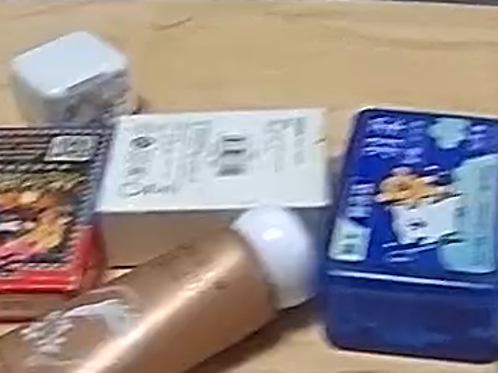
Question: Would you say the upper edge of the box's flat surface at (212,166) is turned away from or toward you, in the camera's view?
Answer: away from me

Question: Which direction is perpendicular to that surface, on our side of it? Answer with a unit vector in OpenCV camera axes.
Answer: [-0.06, -0.79, -0.61]

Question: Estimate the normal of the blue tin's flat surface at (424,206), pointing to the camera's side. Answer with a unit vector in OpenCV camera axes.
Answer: [-0.07, -0.78, -0.62]

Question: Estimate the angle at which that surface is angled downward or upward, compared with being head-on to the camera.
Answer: upward by 50°

